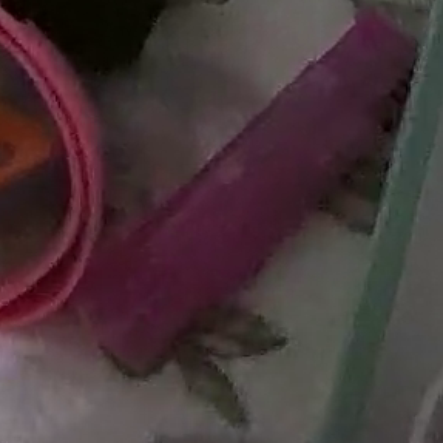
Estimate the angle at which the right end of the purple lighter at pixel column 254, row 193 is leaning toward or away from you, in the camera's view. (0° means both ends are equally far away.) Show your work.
Ends: right column 410, row 38; left column 94, row 341
Axis, left to right (right, down, forward): (0.71, -0.70, -0.09)
Result: 3° toward.
